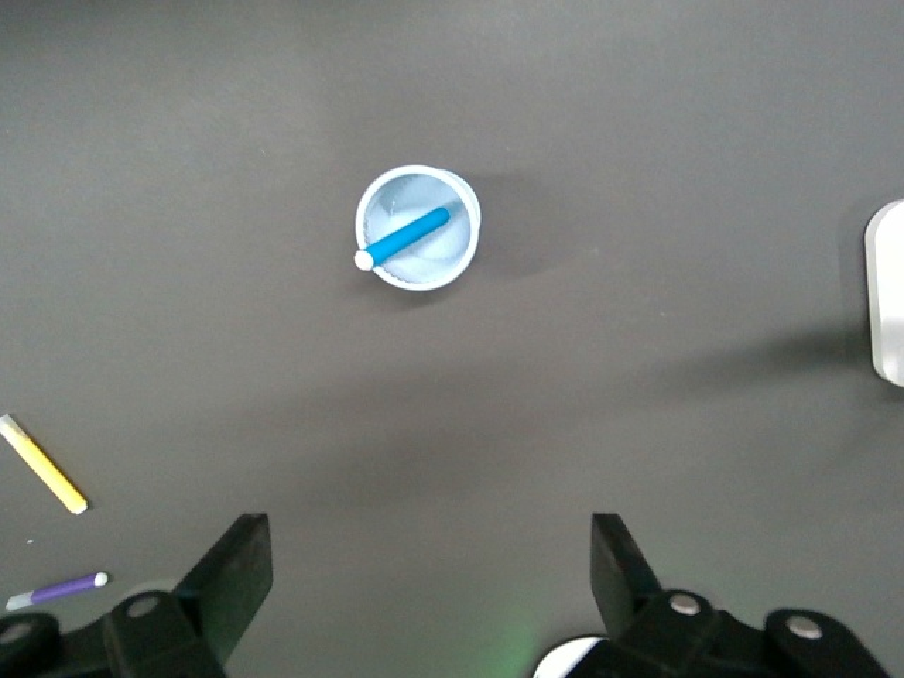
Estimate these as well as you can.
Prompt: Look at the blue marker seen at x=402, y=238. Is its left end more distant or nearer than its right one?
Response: Nearer

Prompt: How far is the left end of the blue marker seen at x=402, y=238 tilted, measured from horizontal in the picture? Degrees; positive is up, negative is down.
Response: -30

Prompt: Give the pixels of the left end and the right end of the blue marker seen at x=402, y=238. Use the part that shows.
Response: x=356, y=265 and x=448, y=211

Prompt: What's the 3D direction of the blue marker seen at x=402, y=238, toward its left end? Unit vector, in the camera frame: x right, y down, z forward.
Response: (-0.60, 0.50, -0.63)

